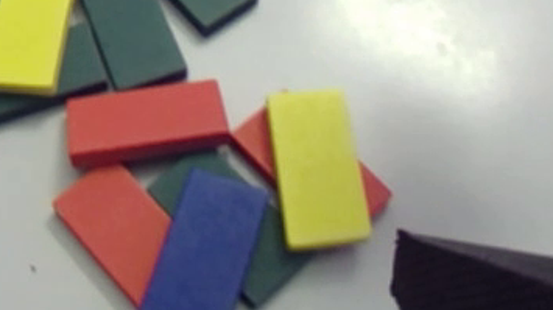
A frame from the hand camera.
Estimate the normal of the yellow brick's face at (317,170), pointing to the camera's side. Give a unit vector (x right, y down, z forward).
(0.11, -0.38, -0.92)
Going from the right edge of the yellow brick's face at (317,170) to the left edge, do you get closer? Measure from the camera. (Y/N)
Y
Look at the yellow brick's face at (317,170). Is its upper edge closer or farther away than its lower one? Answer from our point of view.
farther away
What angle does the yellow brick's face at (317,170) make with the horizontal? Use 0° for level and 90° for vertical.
1°
